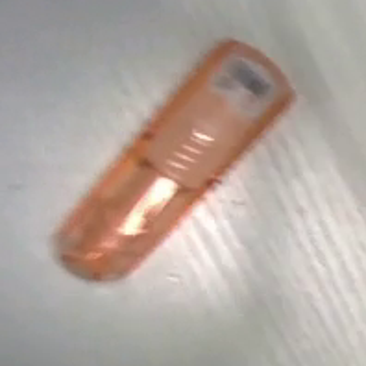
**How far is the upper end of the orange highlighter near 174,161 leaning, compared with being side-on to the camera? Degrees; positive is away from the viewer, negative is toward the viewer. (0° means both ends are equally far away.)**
3

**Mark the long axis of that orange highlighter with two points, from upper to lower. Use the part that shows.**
265,55 and 77,275

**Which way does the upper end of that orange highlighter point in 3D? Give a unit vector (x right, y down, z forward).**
(0.61, -0.79, 0.04)

